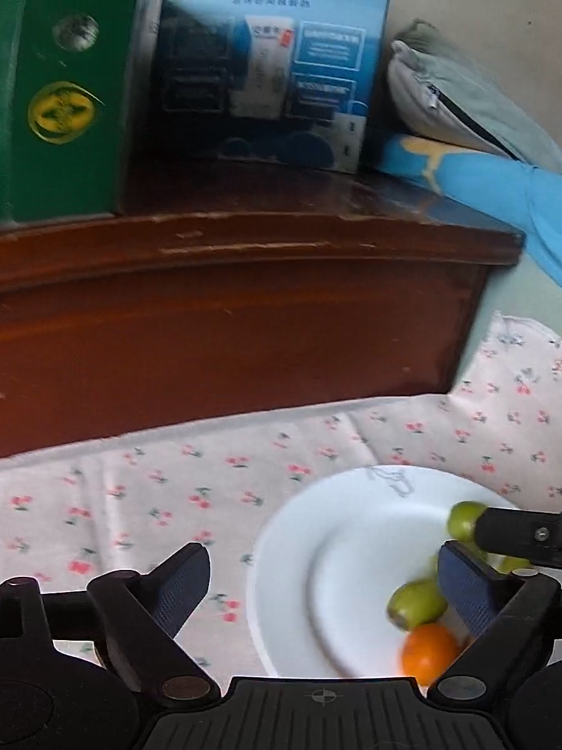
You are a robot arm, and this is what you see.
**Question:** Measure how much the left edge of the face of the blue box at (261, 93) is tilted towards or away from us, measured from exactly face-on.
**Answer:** 7 deg away.

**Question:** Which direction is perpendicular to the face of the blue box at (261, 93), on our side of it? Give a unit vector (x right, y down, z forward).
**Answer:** (-0.07, 0.53, -0.85)

